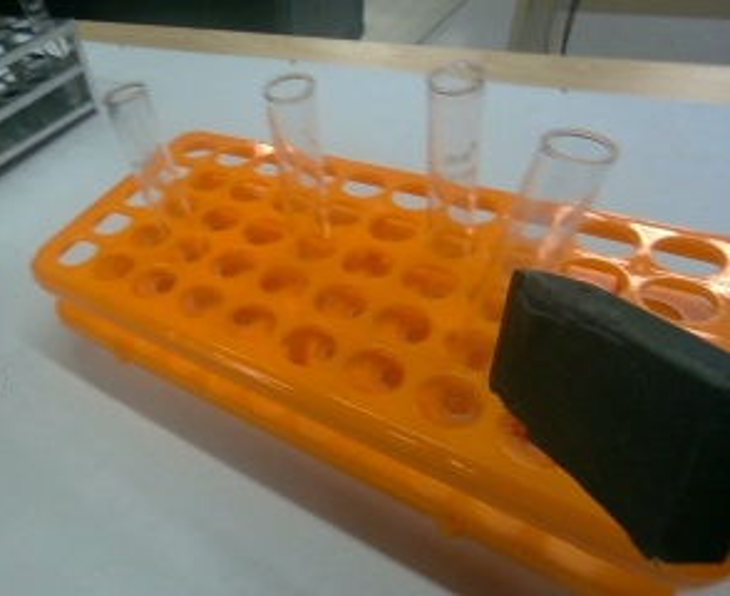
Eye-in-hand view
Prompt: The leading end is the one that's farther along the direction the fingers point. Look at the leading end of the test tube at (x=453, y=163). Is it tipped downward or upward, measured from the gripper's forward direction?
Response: Down.

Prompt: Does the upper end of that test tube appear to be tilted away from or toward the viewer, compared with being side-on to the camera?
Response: Toward.

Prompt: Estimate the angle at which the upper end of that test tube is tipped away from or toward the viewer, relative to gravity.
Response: 10° toward.

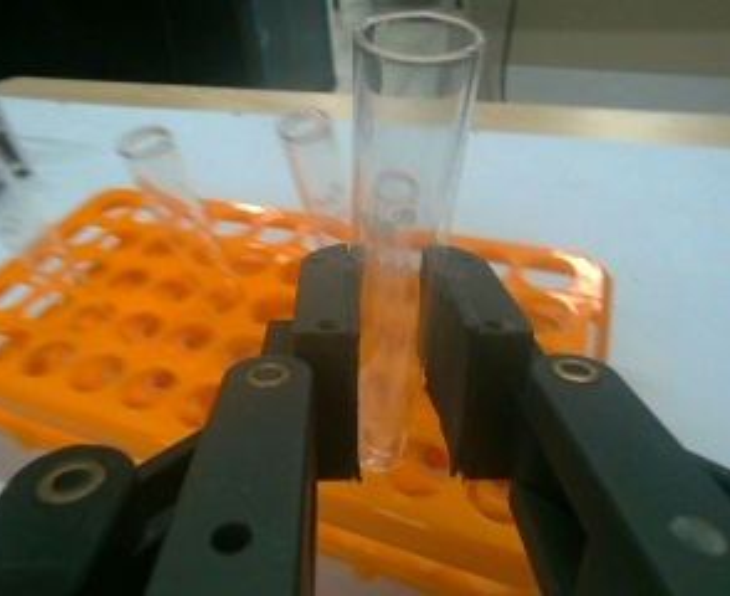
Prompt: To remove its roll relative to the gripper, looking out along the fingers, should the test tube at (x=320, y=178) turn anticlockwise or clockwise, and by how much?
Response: Turn it 13° clockwise.

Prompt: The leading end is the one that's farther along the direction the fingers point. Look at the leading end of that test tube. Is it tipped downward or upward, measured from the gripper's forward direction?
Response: Down.

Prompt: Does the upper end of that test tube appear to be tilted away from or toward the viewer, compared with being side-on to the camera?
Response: Toward.

